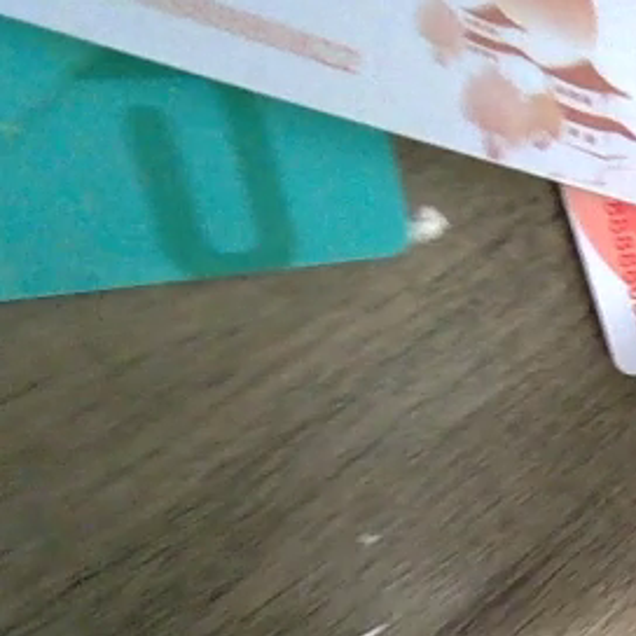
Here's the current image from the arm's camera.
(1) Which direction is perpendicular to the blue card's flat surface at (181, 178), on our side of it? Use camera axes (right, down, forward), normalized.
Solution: (0.10, -0.03, -0.99)
